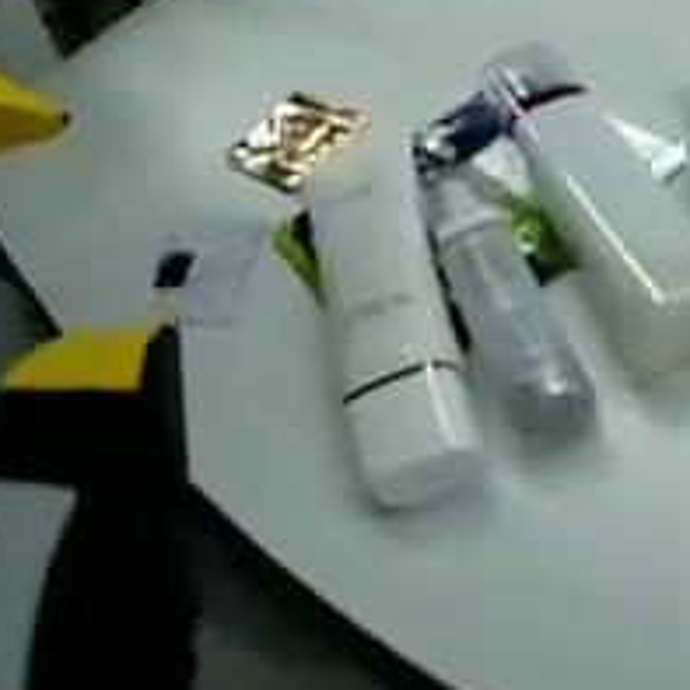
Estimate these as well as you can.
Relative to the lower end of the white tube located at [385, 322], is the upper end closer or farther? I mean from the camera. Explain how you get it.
Ends: upper [348, 136]; lower [434, 503]
Axis, lower to upper (right, down, forward): (-0.10, -0.73, 0.68)
Result: Farther
